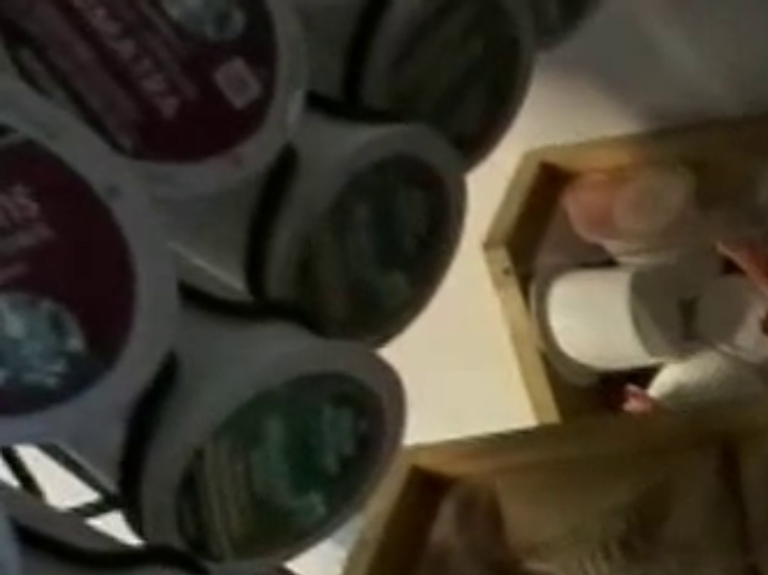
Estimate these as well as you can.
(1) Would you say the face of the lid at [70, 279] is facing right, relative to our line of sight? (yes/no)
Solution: yes
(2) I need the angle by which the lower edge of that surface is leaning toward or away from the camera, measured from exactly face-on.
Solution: 1 deg away from the camera
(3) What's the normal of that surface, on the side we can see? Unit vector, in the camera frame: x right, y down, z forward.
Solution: (0.71, 0.02, -0.70)
